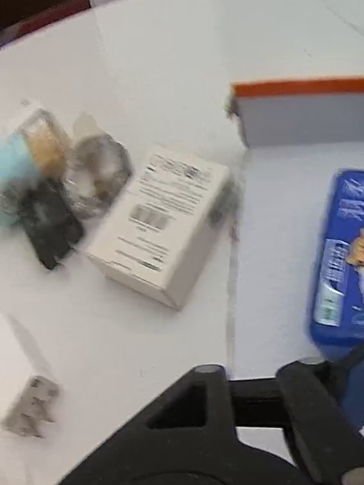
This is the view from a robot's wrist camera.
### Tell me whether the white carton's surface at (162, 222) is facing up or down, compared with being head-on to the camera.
Up

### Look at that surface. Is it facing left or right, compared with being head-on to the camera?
Left

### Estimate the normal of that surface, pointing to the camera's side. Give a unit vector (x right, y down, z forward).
(-0.34, -0.50, -0.80)

